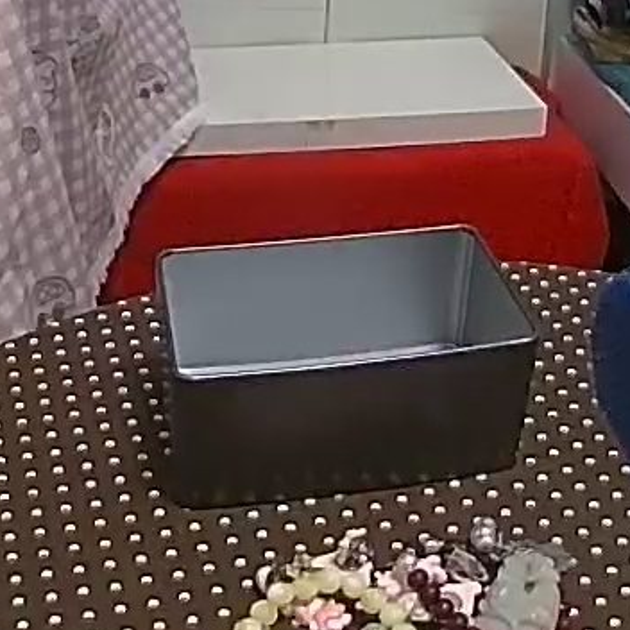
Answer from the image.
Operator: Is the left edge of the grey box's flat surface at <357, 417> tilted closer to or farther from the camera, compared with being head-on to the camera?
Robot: Closer.
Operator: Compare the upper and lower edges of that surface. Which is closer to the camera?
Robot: Upper.
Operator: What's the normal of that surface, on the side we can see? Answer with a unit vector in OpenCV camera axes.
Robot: (0.19, 0.56, -0.81)
